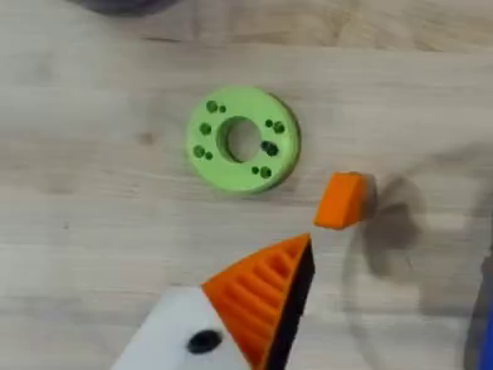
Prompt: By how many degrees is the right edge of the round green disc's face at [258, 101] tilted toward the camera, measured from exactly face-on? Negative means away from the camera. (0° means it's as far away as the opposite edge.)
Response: 19

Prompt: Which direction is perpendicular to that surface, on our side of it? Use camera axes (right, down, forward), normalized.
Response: x=-0.35, y=-0.01, z=-0.94

